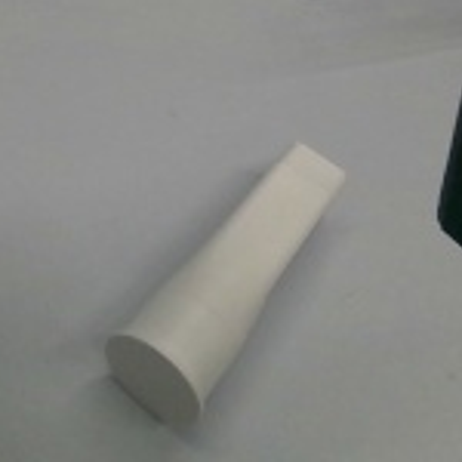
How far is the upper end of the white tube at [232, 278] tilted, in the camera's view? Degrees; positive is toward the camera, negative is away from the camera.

-39

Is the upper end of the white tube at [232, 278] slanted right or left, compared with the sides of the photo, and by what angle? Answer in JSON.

{"direction": "right", "degrees": 35}

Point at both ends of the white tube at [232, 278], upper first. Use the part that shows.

[319, 156] and [143, 403]

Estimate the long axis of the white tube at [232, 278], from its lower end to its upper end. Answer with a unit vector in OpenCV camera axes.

[0.47, -0.61, 0.64]

